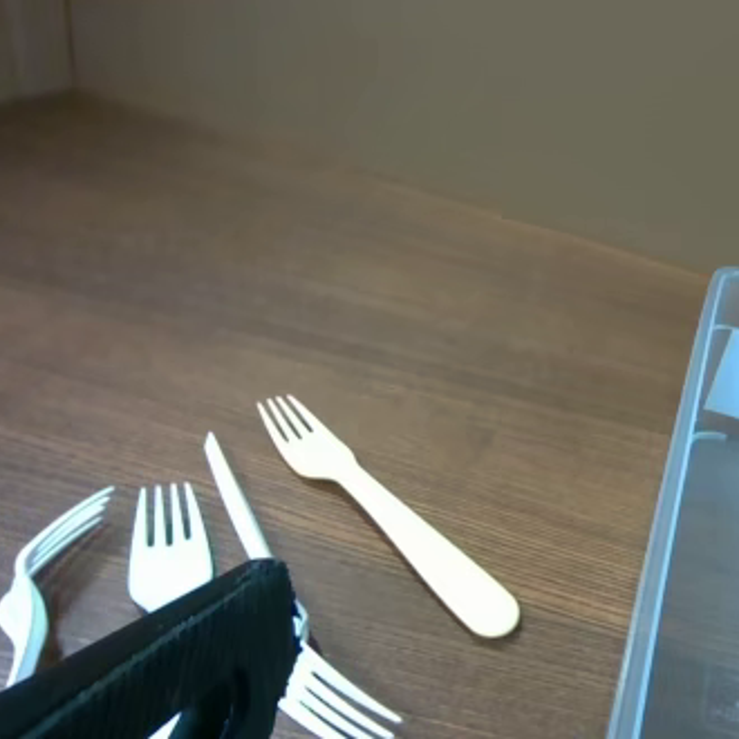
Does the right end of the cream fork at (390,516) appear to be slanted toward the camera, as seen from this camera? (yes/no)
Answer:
Yes.
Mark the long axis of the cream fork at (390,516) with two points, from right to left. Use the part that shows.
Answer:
(513,627) and (263,399)
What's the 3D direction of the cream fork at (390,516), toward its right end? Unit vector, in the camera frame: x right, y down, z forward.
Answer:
[0.58, 0.49, -0.65]
